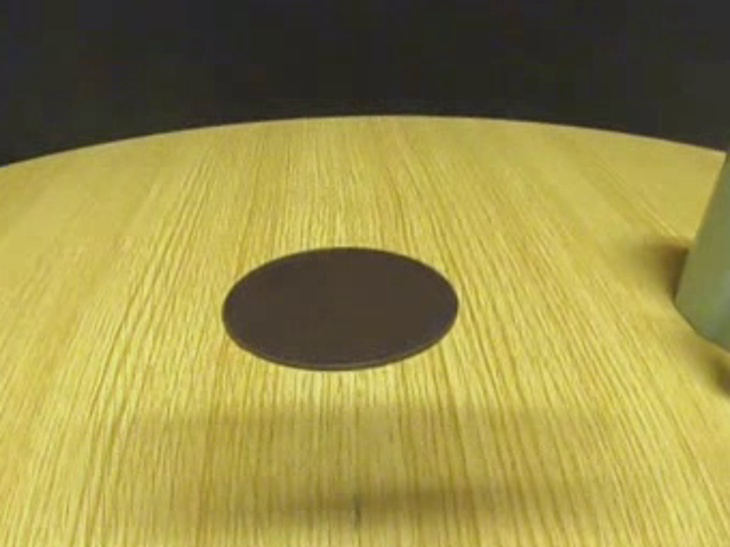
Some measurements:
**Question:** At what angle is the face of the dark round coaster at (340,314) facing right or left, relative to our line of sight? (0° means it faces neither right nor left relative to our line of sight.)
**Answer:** 3° left

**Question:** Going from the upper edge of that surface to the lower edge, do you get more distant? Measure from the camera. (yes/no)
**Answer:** no

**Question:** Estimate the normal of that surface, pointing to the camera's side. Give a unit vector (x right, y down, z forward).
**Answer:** x=-0.01, y=-0.83, z=-0.56

